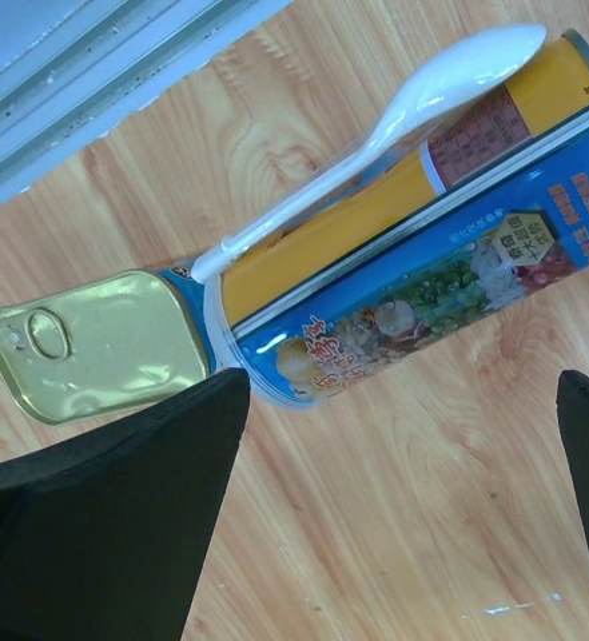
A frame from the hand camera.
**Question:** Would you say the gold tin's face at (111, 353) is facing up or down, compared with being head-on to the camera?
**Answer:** down

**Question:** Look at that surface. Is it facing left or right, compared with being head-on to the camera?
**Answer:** left

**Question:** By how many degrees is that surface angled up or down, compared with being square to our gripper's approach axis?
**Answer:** 31° up

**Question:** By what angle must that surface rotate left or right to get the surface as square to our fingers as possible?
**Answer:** turn it 15° right

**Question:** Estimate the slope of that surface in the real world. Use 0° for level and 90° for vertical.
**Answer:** 1°

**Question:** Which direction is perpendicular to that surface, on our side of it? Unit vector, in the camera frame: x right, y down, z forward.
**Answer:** (-0.44, 0.32, -0.84)

